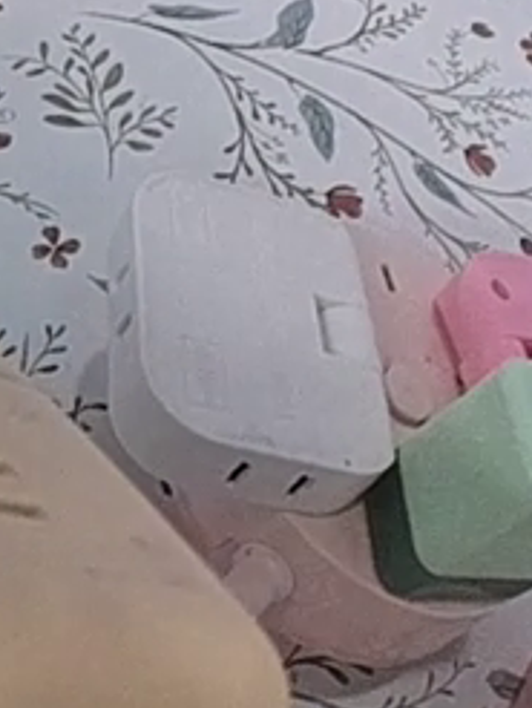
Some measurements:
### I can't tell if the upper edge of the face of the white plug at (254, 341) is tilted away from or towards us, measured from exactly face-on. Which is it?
Away from us.

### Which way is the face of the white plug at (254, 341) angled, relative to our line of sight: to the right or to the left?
To the right.

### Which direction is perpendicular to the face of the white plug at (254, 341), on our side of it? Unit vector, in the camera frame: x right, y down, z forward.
x=0.46, y=-0.54, z=-0.70

